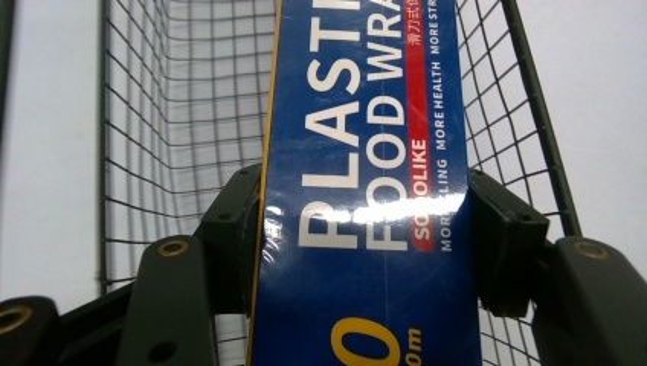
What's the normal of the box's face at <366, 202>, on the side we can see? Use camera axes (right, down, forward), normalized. (-0.02, -0.26, -0.96)
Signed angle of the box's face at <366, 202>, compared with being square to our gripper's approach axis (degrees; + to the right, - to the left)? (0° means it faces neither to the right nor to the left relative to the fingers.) -1
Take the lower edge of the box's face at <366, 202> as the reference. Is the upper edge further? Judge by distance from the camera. Yes
